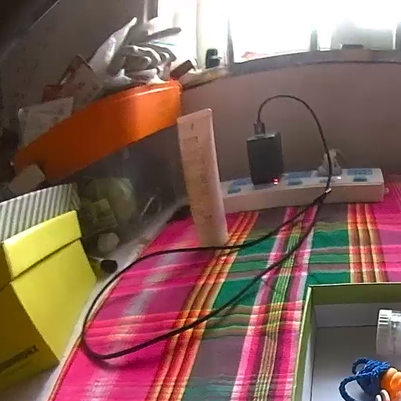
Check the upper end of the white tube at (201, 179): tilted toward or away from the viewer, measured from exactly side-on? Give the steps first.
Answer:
Ends: upper (193, 112); lower (215, 247)
Axis, lower to upper (right, down, forward): [-0.24, -0.95, -0.20]
Result: toward
